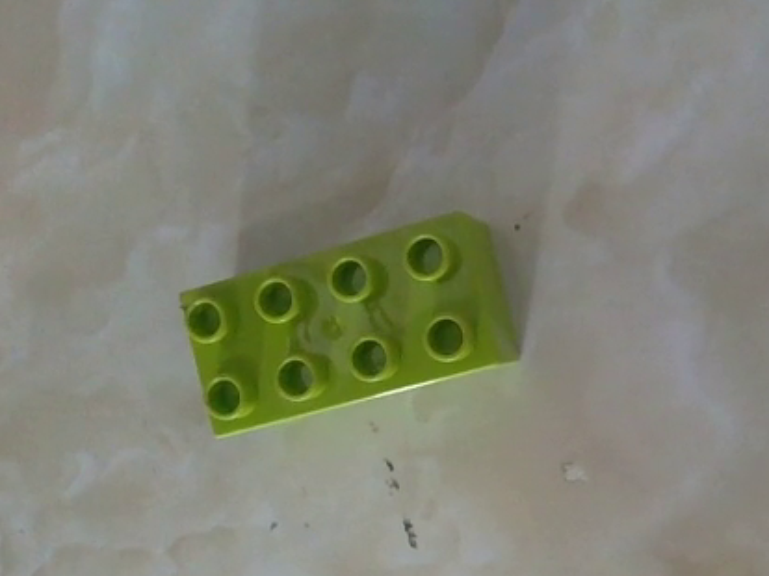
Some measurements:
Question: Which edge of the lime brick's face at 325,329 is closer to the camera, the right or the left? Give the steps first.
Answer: Normal (right, down, forward): [-0.38, -0.07, -0.92]
Result: right

